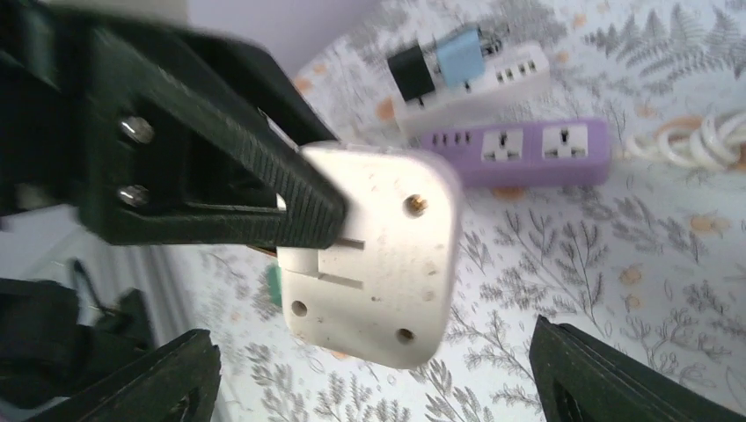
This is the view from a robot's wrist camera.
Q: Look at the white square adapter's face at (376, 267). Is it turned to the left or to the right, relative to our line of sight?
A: left
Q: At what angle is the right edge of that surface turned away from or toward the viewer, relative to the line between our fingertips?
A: toward by 19 deg
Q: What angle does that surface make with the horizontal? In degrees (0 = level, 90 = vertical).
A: 46 deg
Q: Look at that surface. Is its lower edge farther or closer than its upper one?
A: farther
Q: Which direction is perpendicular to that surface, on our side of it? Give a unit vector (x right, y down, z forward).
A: (-0.37, 0.26, -0.89)
